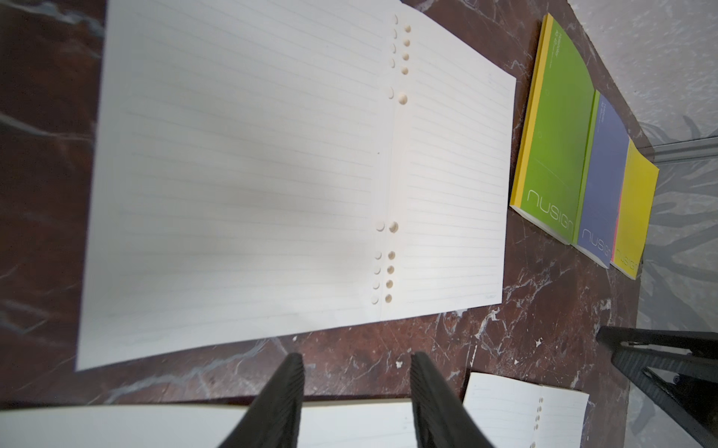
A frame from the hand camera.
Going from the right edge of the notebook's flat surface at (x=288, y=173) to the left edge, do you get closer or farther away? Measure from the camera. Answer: closer
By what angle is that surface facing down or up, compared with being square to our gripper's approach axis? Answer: 25 deg up
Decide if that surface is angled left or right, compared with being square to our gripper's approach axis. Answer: right
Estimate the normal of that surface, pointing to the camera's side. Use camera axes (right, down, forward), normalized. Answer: [0.51, 0.02, -0.86]
